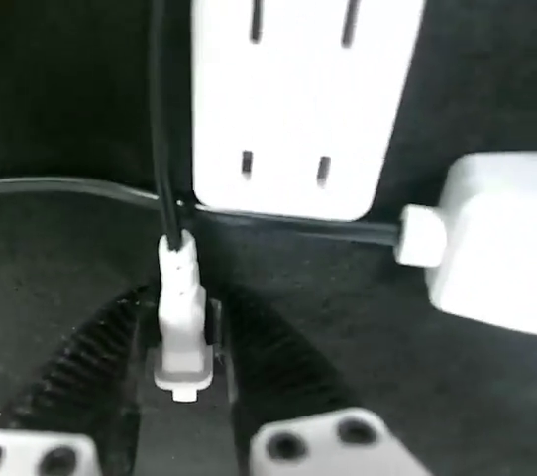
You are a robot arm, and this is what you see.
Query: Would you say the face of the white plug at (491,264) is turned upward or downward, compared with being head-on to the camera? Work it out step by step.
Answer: Normal (right, down, forward): [-0.18, 0.54, -0.82]
Result: down
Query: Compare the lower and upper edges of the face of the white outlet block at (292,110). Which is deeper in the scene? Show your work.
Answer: Normal (right, down, forward): [-0.08, 0.60, -0.80]
Result: lower
